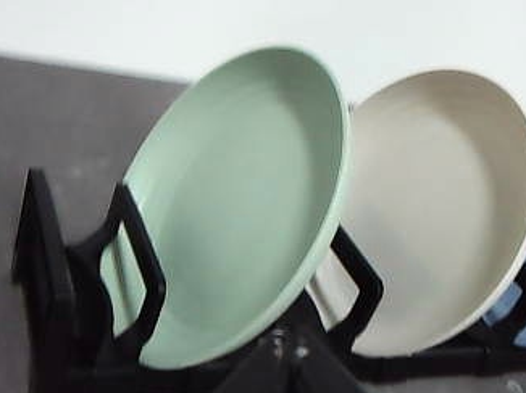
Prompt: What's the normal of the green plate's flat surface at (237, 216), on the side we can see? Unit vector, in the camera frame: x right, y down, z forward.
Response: [-0.67, -0.42, -0.61]

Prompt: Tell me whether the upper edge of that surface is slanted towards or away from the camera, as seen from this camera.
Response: away

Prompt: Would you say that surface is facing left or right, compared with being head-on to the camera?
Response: left

